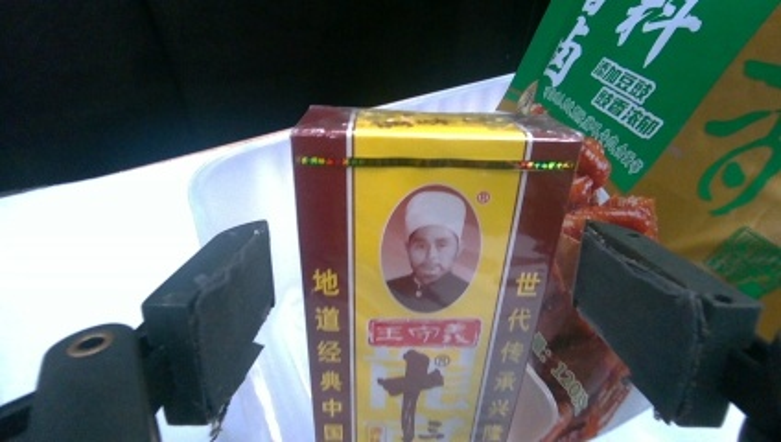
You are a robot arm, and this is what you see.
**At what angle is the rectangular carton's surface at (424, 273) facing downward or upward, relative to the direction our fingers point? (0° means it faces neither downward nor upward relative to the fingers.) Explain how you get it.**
Normal (right, down, forward): [0.02, 0.45, -0.89]
Fingers: [-0.01, -0.30, 0.96]
Result: 9° down

